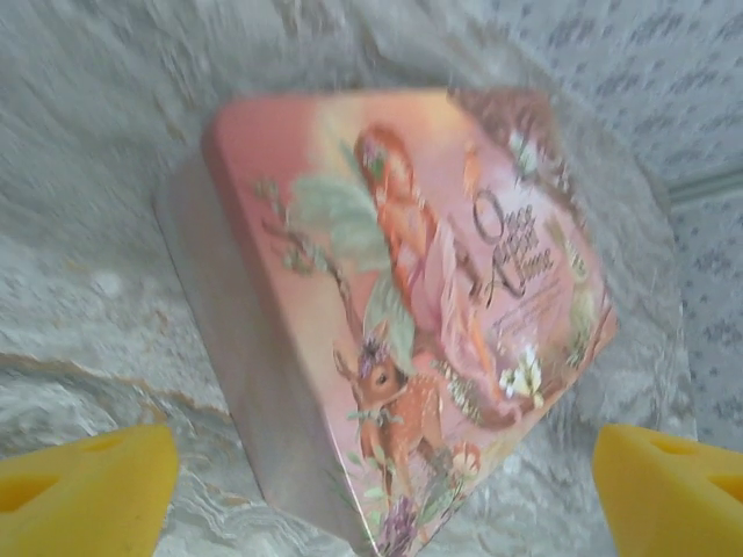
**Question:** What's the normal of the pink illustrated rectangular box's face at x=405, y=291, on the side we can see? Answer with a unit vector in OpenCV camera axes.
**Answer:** [0.63, -0.17, -0.75]

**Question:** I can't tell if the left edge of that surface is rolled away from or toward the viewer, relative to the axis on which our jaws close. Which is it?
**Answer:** Toward

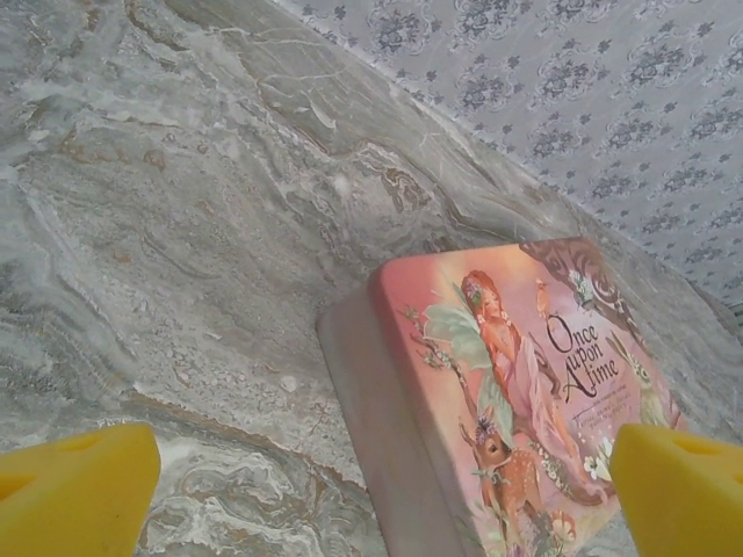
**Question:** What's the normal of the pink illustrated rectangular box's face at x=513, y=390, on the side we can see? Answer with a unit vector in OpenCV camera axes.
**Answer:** [0.53, -0.40, -0.75]

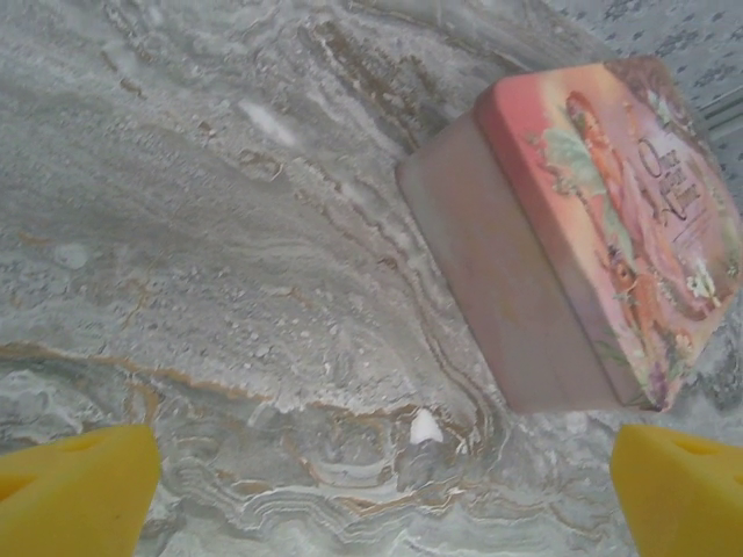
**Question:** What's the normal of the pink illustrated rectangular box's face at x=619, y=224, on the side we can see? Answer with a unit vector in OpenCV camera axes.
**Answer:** [0.54, -0.27, -0.80]

